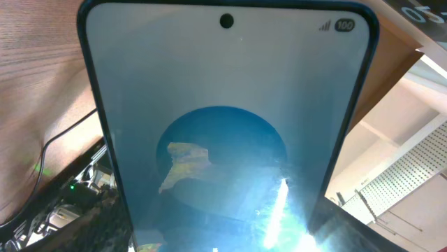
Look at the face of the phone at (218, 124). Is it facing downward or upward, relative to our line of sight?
down
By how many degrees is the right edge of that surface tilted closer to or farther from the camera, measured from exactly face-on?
closer by 3 degrees
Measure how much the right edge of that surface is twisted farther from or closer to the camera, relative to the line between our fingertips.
closer by 1 degree
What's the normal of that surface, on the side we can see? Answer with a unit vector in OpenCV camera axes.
[-0.03, 0.44, -0.90]
